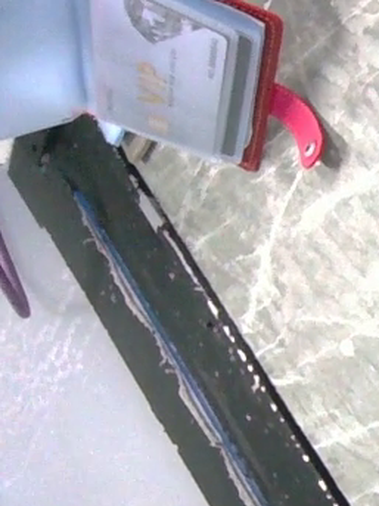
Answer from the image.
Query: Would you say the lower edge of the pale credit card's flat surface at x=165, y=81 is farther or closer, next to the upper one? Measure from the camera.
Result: Farther.
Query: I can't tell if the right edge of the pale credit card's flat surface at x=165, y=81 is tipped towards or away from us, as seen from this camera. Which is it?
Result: Towards us.
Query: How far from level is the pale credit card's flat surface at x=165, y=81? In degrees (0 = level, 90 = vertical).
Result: 52 degrees.
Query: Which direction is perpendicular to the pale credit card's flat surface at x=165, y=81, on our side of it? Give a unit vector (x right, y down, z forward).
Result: [-0.34, 0.69, -0.64]
